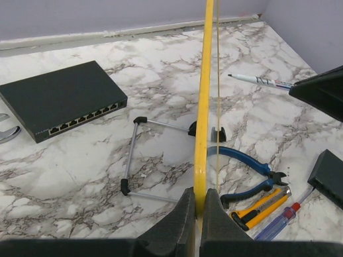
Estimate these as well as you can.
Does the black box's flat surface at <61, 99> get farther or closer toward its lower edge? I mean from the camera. Closer.
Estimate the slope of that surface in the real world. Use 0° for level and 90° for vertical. 0°.
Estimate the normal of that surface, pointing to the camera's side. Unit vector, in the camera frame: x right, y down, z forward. (0.22, -0.61, -0.76)
